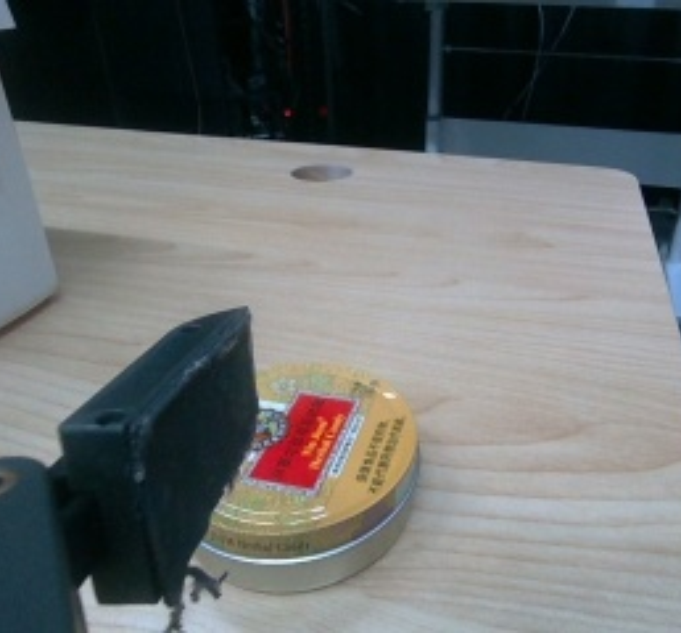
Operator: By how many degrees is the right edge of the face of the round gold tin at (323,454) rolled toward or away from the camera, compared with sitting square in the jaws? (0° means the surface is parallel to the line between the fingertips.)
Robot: Away from the camera by 1 degree.
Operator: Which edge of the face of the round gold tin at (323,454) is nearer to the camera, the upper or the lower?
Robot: The lower edge.
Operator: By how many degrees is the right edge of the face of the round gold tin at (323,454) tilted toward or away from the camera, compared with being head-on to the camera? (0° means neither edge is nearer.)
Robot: Toward the camera by 7 degrees.
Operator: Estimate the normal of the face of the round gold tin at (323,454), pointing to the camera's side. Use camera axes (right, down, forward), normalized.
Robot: (-0.05, -0.86, -0.51)
